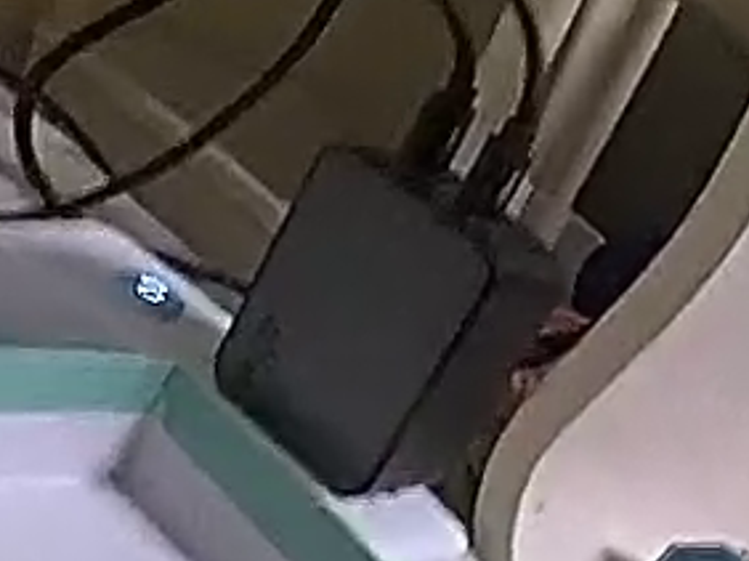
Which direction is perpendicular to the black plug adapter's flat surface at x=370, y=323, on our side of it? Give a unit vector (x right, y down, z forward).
(-0.45, 0.05, -0.89)
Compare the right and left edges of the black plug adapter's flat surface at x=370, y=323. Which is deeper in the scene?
left
